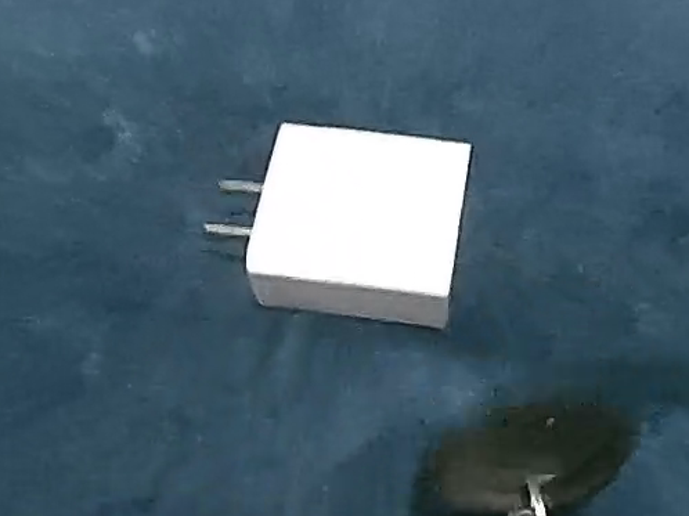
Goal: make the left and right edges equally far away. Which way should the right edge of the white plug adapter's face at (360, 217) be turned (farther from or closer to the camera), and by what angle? Turn it farther from the camera by 4 deg.
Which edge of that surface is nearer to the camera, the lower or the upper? The lower edge.
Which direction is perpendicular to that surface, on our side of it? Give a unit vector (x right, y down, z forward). x=-0.08, y=-0.44, z=-0.89
